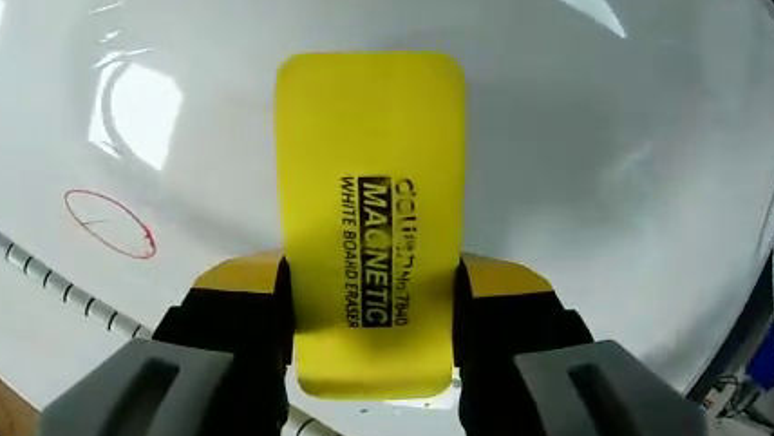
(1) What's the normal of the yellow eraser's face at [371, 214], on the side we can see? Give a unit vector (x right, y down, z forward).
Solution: (0.06, 0.28, -0.96)
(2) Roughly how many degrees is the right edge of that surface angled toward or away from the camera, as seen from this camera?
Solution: 1° away
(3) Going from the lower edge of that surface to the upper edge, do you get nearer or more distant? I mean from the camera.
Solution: nearer
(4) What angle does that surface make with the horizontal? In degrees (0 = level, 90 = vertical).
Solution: 6°
